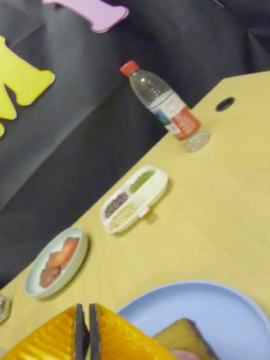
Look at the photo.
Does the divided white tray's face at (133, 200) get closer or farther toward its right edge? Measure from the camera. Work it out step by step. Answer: Normal (right, down, forward): x=-0.66, y=-0.66, z=-0.36
Result: closer
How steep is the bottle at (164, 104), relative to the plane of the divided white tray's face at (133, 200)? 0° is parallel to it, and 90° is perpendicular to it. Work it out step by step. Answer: Ends: upper (125, 64); lower (201, 147)
Axis, lower to upper (right, down, forward): x=-0.62, y=-0.75, z=-0.25
Other normal: x=-0.66, y=-0.66, z=-0.36
Result: 82 degrees
